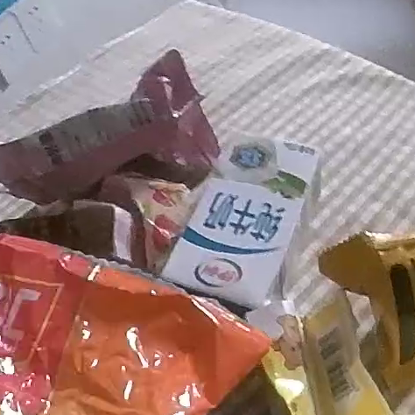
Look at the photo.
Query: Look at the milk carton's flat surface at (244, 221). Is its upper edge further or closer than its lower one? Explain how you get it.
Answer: Normal (right, down, forward): [-0.12, -0.67, -0.73]
Result: further
